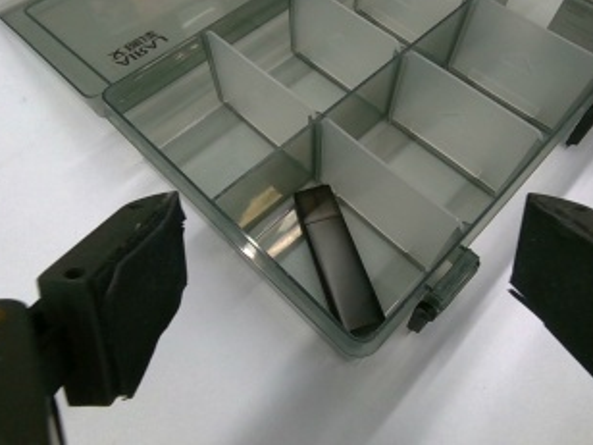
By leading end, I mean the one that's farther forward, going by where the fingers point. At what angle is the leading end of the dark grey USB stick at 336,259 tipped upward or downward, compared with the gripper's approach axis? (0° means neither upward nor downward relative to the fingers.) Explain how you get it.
Ends: upper 309,188; lower 365,333
Axis, lower to upper (right, down, forward): x=-0.31, y=-0.85, z=0.43
Fingers: x=0.06, y=-0.32, z=0.95
Result: 45° up
